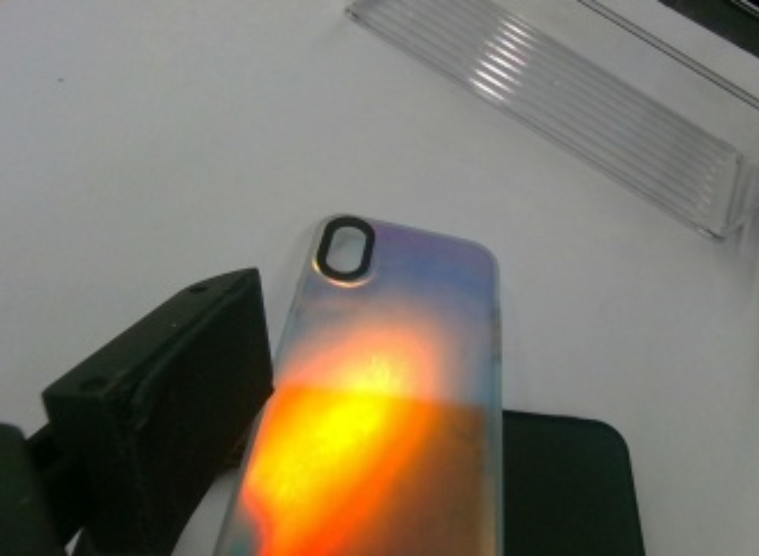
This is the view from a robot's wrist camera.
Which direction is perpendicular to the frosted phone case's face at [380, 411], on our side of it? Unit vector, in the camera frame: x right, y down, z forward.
x=0.12, y=-0.52, z=-0.85
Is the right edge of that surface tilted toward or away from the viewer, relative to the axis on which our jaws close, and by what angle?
away by 15 degrees
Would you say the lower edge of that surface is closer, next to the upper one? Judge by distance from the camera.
yes
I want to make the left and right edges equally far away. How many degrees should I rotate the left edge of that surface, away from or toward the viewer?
turn it away from the viewer by 7 degrees
